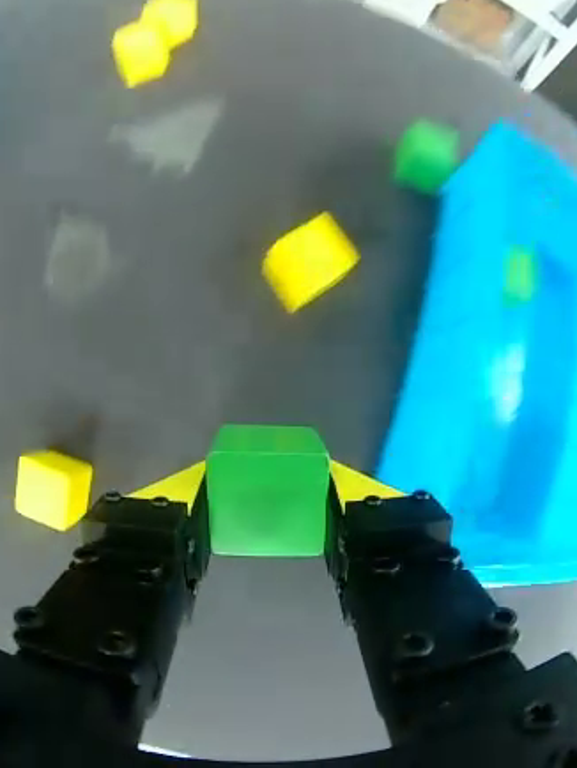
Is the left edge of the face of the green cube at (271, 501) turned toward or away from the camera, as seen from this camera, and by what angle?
0°
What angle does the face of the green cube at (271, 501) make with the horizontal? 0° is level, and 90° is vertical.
7°
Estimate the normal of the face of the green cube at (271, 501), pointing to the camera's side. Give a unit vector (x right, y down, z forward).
[0.04, 0.05, -1.00]
